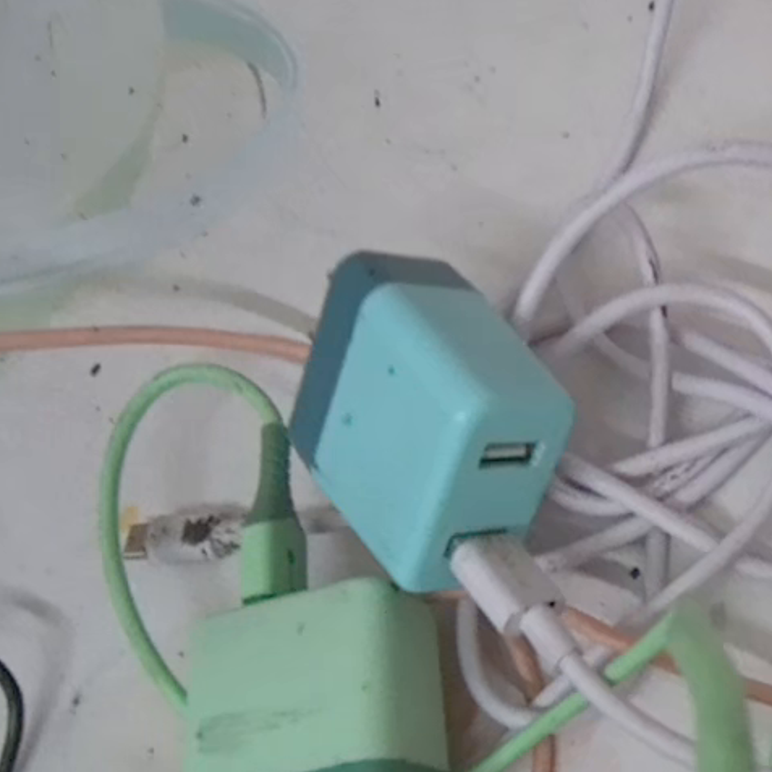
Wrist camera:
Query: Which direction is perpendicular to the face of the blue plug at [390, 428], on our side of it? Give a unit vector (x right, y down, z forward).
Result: (-0.73, 0.07, -0.68)
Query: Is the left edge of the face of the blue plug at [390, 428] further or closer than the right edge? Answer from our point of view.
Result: further
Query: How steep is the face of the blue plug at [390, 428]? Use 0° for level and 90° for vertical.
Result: 34 degrees
